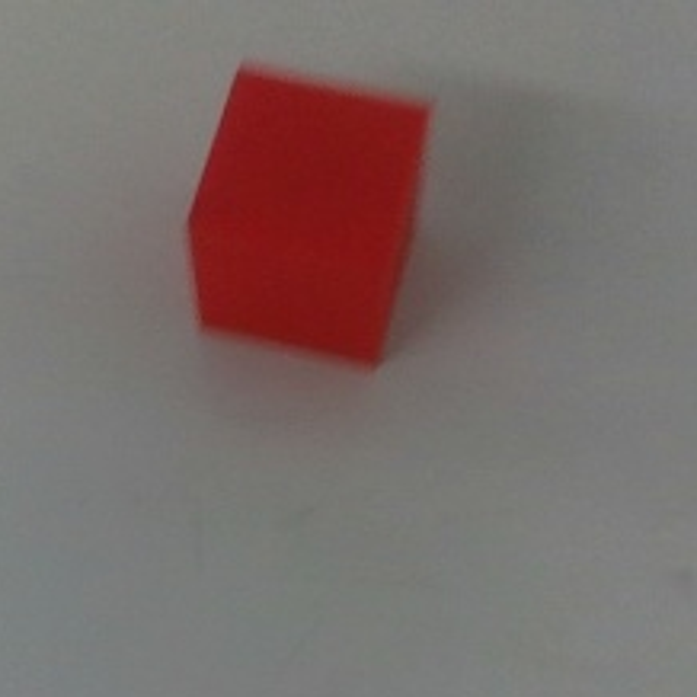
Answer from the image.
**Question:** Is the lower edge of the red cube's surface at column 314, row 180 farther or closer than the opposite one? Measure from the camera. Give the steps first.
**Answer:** Normal (right, down, forward): (0.08, -0.42, -0.90)
Result: closer

